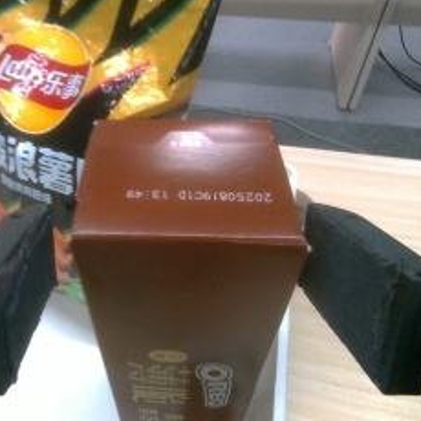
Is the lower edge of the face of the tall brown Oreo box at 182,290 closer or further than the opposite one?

Further

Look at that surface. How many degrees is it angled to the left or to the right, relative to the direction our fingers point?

4° to the left

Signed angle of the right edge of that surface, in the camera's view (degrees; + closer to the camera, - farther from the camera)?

0

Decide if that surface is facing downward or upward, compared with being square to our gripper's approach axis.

Downward

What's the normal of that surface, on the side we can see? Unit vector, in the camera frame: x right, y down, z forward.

(0.07, 0.66, -0.75)

